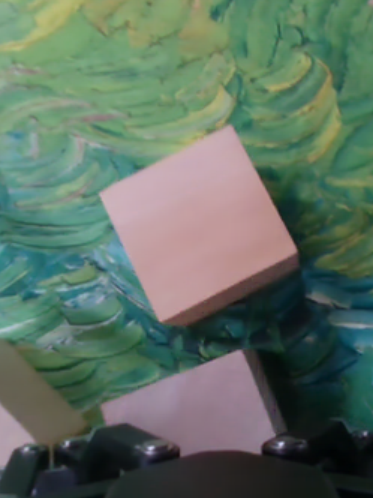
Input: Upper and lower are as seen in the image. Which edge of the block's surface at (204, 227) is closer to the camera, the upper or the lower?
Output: The lower edge.
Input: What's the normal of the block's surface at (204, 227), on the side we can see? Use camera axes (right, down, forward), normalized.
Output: x=-0.17, y=-0.13, z=-0.98
